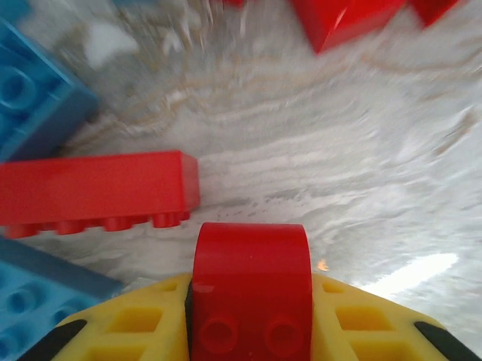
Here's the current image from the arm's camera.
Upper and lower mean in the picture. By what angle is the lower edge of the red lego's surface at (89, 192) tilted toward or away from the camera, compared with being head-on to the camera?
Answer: away from the camera by 5°
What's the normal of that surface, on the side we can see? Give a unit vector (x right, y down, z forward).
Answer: (-0.01, 0.04, -1.00)
